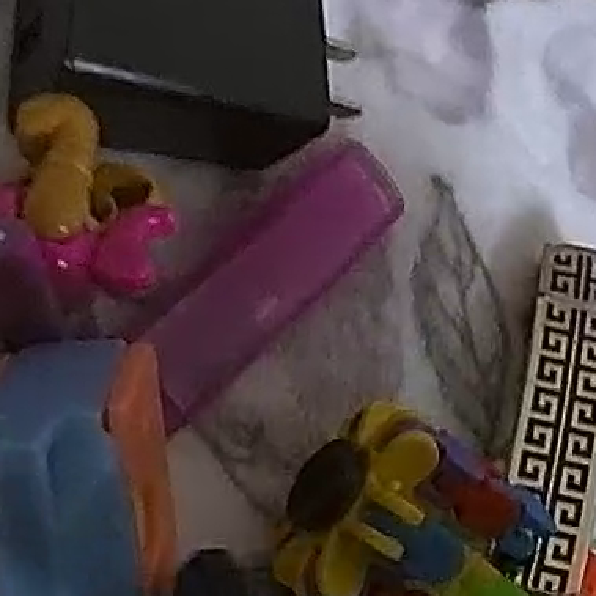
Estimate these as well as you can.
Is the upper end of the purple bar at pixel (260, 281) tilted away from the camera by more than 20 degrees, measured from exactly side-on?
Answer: yep
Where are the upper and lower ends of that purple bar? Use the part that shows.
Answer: (371, 154) and (145, 405)
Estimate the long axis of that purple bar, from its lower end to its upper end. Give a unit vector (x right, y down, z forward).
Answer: x=0.57, y=-0.65, z=0.50
